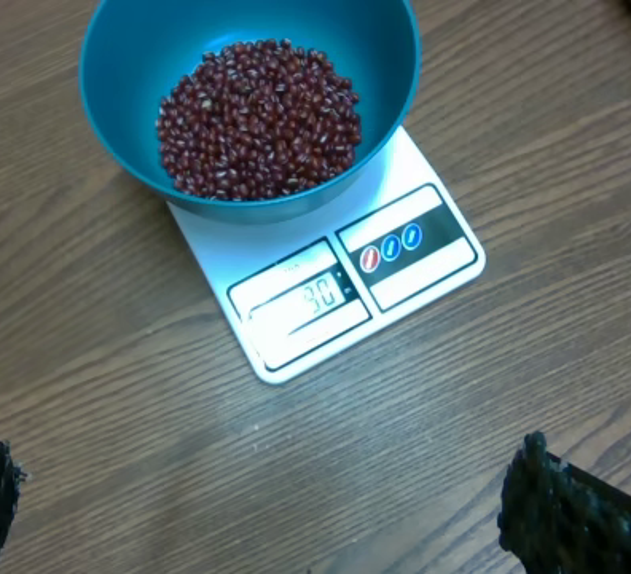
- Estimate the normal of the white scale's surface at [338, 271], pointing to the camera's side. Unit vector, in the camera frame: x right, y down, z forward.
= [0.06, -0.20, -0.98]
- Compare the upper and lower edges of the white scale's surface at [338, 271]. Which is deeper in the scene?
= upper
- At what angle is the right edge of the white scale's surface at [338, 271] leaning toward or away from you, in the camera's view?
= 6 degrees away
